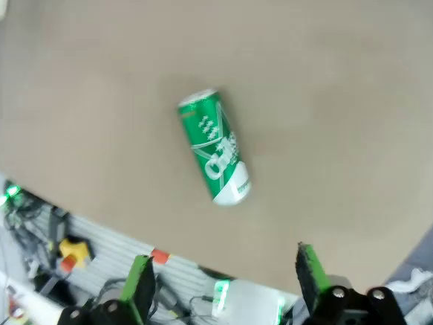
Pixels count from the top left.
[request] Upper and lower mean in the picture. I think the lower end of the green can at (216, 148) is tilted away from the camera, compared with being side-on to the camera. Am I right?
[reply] Yes.
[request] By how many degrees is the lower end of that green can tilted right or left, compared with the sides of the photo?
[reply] Right by 20 deg.
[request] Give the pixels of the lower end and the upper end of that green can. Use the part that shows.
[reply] (236, 204) and (196, 93)
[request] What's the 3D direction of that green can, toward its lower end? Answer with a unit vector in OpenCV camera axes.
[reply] [0.33, 0.90, 0.29]
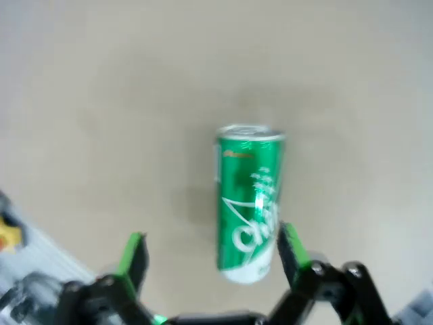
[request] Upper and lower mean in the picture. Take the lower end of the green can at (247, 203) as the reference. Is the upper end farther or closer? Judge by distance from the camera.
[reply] Closer.
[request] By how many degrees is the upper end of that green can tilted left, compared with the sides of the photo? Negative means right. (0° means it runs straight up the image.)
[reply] 0
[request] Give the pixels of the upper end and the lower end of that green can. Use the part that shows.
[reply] (245, 124) and (246, 283)
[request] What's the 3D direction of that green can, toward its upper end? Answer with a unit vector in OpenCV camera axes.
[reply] [-0.05, -0.97, -0.25]
